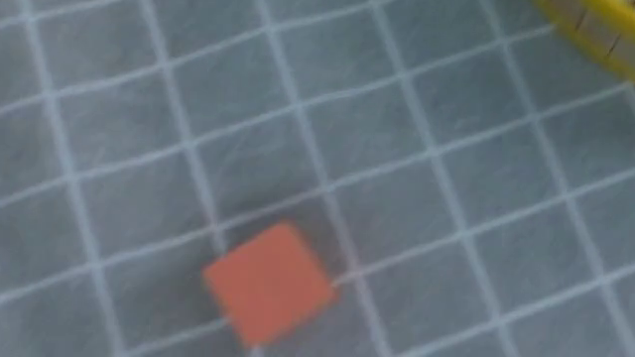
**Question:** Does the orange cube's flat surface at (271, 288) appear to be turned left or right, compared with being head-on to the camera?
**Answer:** Left.

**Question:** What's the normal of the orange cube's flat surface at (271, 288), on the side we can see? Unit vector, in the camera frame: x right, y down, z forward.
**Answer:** [-0.14, -0.13, -0.98]

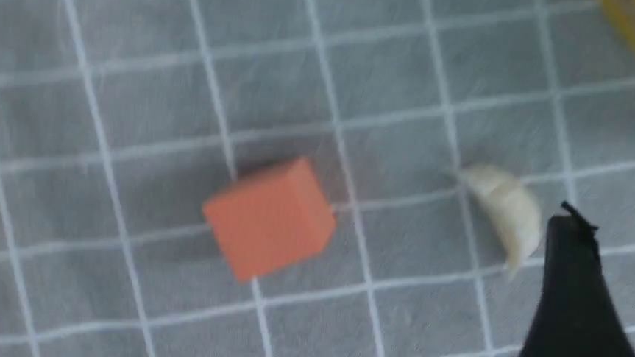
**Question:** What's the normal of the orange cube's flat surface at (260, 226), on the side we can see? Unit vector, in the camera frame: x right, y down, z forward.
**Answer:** [-0.18, 0.21, -0.96]

